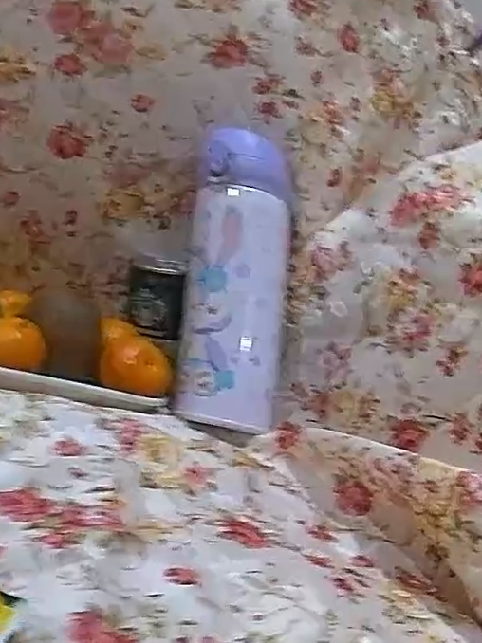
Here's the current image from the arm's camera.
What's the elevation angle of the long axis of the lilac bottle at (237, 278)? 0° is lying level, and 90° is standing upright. 69 deg
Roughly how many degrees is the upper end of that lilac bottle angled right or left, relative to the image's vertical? right by 5 deg
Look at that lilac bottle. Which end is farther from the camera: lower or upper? the upper end
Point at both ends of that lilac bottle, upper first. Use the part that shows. (243, 127) and (219, 429)
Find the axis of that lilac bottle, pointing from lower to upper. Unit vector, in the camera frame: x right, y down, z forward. (0.14, -0.98, 0.17)
